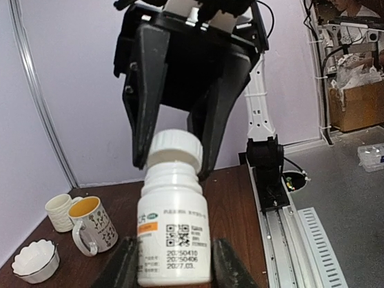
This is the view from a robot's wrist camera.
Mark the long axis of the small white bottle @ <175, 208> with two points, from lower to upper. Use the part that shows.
<176, 287> and <173, 129>
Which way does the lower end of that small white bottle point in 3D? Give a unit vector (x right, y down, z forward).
(0.06, 0.79, -0.60)
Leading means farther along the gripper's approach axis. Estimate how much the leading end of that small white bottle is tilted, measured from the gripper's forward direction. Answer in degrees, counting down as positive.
-25
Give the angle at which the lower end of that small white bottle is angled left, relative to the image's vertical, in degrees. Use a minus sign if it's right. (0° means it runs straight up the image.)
-1
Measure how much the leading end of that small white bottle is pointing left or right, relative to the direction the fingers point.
left by 1 degree
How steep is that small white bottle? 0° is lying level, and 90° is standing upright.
31 degrees
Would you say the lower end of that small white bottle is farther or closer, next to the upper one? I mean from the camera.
closer
